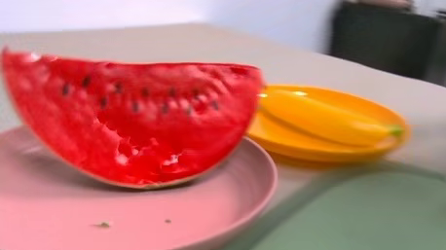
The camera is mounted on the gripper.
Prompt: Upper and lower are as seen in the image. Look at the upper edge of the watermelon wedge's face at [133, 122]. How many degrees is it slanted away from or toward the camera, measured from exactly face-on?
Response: away from the camera by 9 degrees

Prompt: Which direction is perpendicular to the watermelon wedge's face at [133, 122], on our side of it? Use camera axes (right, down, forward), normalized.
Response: (0.14, -0.16, -0.98)

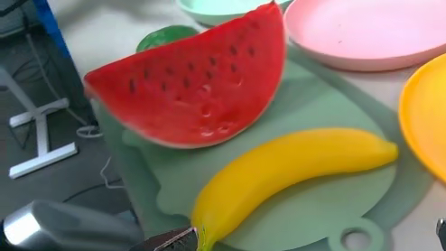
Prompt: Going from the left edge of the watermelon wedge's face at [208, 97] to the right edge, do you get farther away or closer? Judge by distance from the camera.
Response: farther away

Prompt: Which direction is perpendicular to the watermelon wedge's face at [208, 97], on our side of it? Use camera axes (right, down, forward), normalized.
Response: (0.31, 0.05, -0.95)

